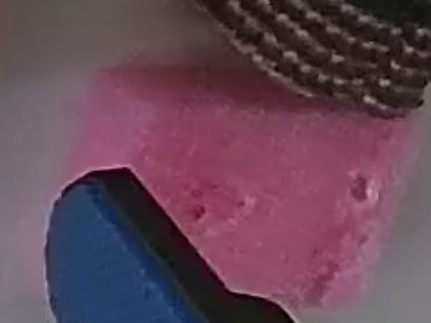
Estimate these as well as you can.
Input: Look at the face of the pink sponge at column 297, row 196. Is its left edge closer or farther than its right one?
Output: closer
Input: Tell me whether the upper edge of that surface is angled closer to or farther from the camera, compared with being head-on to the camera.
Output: closer to the camera
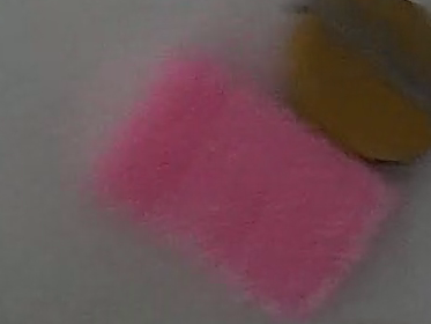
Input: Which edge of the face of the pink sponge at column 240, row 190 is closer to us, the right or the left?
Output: the left edge
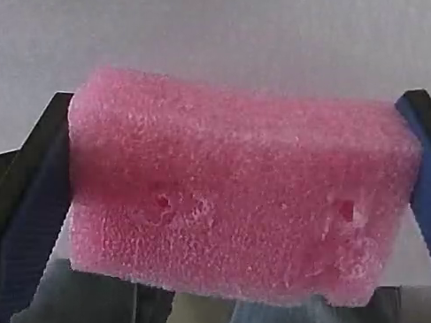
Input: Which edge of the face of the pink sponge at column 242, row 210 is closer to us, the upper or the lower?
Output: the upper edge
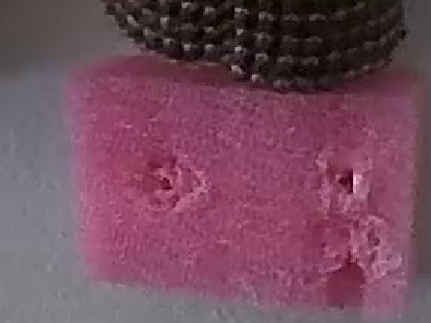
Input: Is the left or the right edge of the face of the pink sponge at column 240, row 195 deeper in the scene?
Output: the left edge
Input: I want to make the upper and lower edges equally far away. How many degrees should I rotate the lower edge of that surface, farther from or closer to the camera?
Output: turn it 23 degrees closer to the camera
